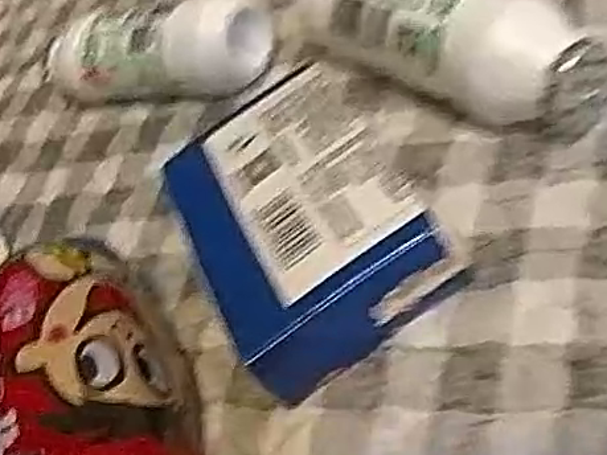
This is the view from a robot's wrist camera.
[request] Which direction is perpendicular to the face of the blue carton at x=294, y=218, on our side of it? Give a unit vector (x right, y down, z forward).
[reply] [-0.45, -0.58, -0.67]
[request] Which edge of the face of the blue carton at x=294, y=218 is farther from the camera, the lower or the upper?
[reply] the upper edge
